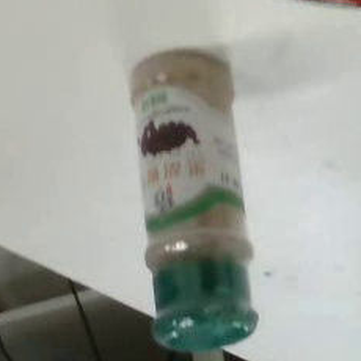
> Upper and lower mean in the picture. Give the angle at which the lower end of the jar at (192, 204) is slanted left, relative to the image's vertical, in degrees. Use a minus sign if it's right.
-7
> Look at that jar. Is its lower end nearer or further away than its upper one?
Nearer.
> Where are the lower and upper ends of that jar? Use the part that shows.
(210, 349) and (172, 50)
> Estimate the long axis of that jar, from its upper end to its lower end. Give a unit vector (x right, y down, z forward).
[0.09, 0.90, -0.43]
